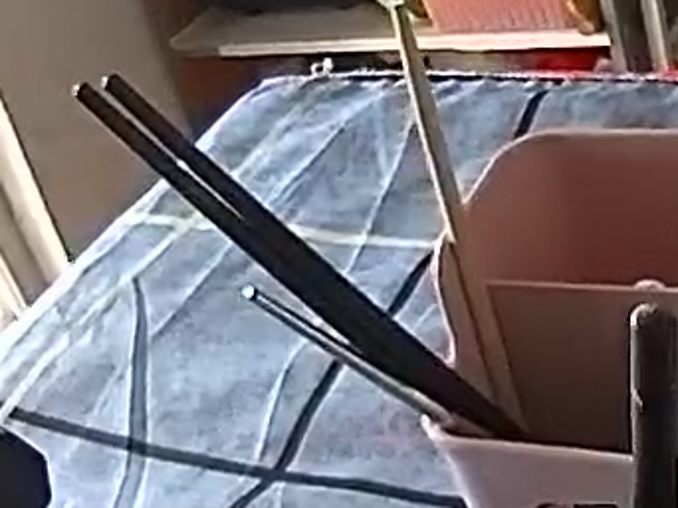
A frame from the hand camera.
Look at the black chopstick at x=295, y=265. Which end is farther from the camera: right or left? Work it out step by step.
Ends: left x=86, y=79; right x=512, y=444
Axis, right to left (right, down, forward): [-0.68, -0.59, -0.44]
Result: Right.
